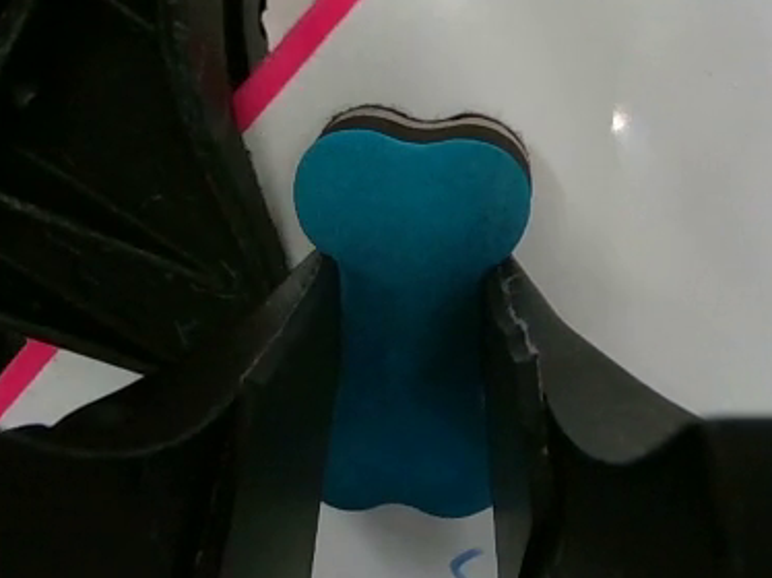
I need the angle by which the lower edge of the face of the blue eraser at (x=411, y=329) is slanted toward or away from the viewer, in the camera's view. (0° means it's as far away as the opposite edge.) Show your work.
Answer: Normal (right, down, forward): (-0.13, 0.39, -0.91)
Result: Away by 26°.
